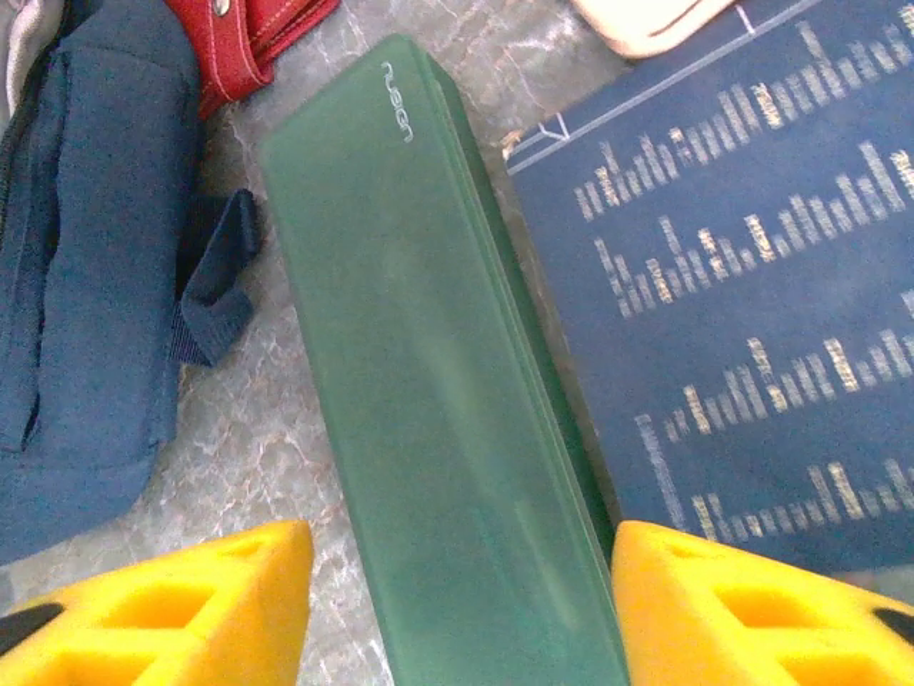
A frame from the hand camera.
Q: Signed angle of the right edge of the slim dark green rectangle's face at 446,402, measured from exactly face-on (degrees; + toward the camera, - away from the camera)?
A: 31
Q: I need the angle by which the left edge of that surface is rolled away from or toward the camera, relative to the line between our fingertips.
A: away by 29°
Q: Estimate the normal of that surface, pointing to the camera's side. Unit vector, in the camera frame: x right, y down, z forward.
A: (-0.50, -0.02, -0.87)
